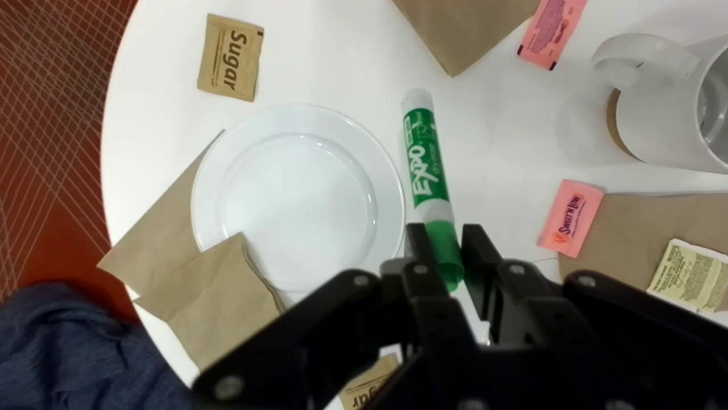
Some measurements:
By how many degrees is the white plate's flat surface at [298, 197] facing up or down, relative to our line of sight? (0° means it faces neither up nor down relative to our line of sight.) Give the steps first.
Normal (right, down, forward): x=-0.01, y=0.13, z=-0.99
Result: Down by 7 degrees
